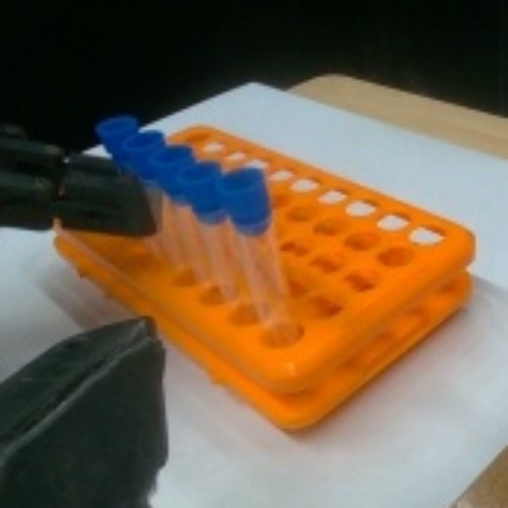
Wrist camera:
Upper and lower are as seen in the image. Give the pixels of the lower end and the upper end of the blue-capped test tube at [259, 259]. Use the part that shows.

[280, 346] and [239, 169]

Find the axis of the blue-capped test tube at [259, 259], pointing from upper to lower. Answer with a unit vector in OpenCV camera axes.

x=0.17, y=0.76, z=0.63

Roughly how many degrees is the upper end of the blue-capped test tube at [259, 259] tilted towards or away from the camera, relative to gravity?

towards by 7°

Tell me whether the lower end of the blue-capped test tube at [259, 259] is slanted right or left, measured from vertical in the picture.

right

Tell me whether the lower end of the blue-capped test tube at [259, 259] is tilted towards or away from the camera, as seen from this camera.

away

